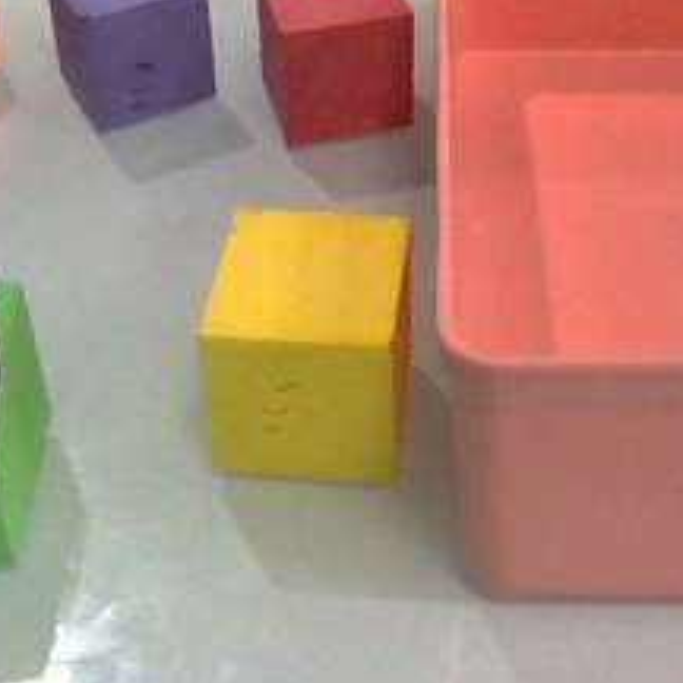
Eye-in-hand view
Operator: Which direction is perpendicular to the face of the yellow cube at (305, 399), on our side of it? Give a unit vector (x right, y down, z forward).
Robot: (-0.13, 0.71, -0.69)
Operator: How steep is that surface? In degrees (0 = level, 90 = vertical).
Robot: 89 degrees
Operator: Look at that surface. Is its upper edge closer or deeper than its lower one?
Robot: closer
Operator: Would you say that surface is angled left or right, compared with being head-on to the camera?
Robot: left
